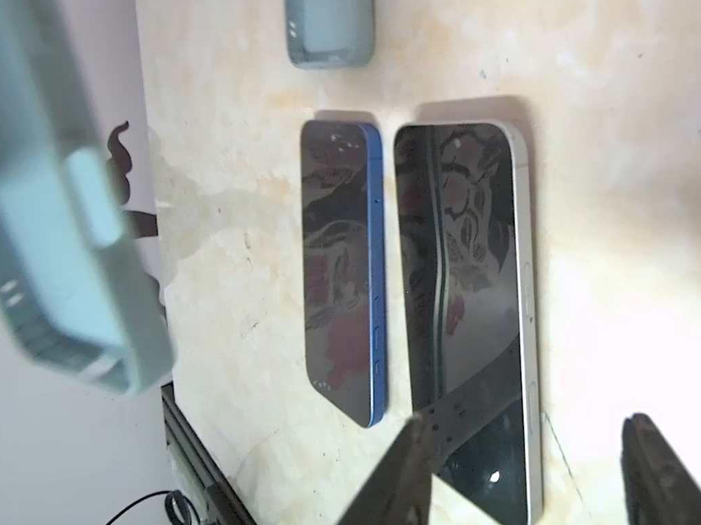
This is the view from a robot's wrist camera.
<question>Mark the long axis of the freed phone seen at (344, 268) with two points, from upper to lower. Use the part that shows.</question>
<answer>(341, 120) and (347, 432)</answer>
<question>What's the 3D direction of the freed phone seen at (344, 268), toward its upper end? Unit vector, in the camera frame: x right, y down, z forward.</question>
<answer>[-0.04, -0.96, -0.27]</answer>
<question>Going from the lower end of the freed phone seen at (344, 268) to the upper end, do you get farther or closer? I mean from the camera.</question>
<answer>Closer.</answer>
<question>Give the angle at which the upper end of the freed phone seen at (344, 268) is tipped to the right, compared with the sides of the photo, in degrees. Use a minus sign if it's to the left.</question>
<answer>-1</answer>
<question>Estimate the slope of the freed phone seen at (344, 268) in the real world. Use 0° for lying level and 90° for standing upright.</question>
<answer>2°.</answer>
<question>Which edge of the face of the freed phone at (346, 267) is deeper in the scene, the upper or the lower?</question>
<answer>Lower.</answer>
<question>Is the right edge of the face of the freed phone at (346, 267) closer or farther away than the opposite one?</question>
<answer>Closer.</answer>
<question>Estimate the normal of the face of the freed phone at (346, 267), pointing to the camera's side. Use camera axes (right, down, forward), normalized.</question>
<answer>[-0.86, 0.18, -0.49]</answer>
